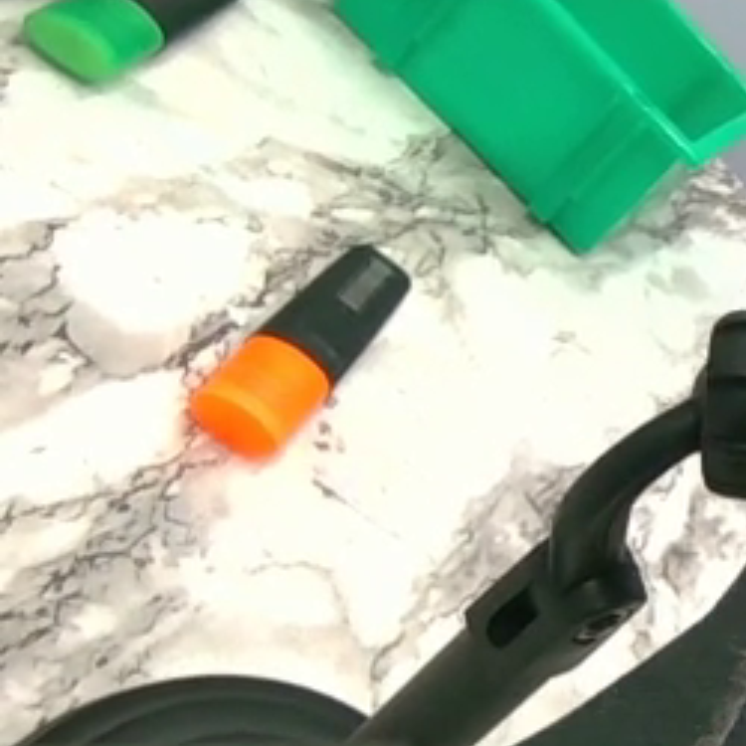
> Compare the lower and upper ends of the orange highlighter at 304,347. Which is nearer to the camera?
The lower end.
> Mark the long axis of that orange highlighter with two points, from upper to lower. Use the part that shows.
386,258 and 218,441
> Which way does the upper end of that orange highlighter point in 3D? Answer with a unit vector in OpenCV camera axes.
[0.37, -0.51, 0.77]
